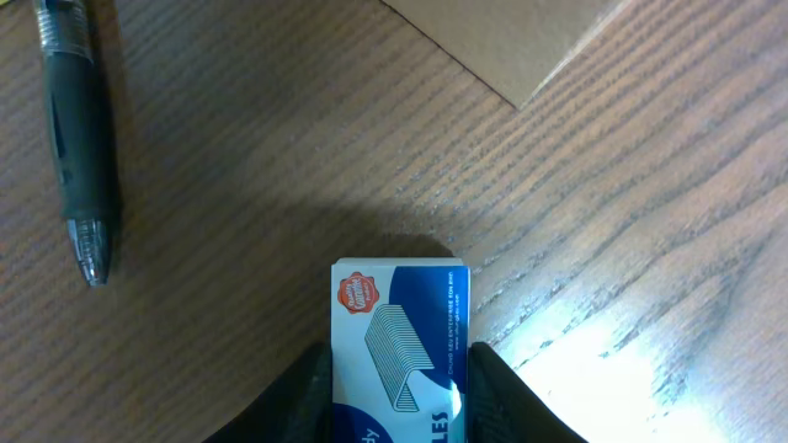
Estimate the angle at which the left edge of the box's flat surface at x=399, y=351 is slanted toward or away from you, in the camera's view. Away by 2 degrees.
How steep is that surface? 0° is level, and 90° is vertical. 1 degree.
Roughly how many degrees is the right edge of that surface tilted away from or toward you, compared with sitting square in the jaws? Toward by 3 degrees.
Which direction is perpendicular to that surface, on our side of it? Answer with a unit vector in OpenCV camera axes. [-0.05, -0.06, -1.00]
